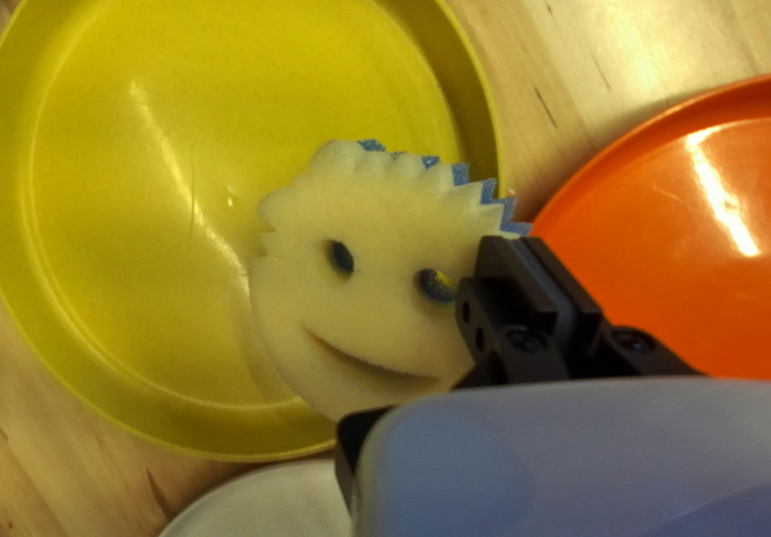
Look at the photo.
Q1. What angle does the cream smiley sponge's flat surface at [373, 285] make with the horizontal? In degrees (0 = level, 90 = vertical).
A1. 17 degrees

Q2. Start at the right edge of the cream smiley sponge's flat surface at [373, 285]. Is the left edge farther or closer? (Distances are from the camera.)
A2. farther

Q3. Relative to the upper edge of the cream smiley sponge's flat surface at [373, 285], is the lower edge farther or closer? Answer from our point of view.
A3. farther

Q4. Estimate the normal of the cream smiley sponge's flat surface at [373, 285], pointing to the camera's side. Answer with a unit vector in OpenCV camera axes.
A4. [-0.27, 0.23, -0.94]

